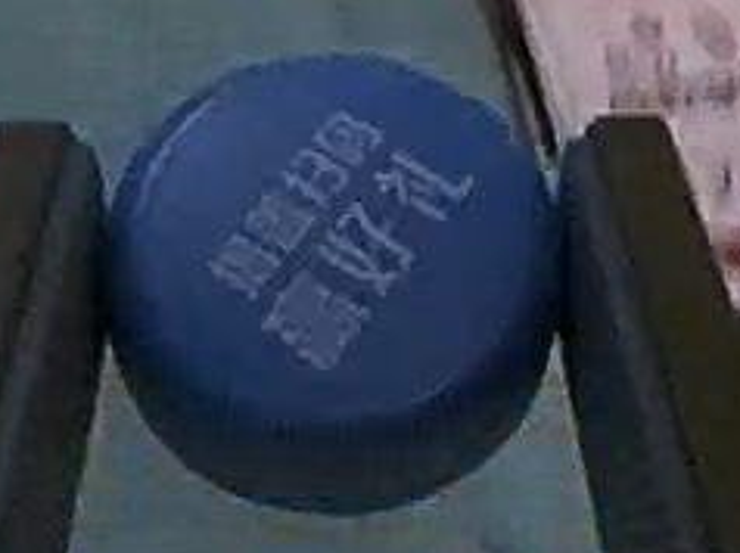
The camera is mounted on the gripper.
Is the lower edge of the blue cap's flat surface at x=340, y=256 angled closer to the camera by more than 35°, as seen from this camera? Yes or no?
no
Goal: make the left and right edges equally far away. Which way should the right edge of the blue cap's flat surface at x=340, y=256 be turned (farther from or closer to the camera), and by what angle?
0°
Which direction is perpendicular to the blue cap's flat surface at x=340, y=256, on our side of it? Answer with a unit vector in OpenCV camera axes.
x=0.01, y=-0.38, z=-0.92
